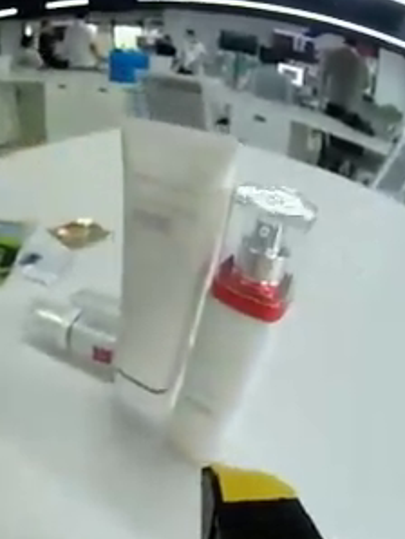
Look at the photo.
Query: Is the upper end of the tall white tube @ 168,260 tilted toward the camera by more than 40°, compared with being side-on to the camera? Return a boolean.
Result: false
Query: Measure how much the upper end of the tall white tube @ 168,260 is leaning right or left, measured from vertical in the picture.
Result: right by 10°
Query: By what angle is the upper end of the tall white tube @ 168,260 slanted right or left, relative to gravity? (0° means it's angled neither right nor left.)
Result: right by 1°
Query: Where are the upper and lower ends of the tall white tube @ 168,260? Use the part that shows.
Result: 186,124 and 138,396
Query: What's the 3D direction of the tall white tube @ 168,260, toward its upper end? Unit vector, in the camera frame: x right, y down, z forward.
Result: x=0.21, y=-0.87, z=-0.45
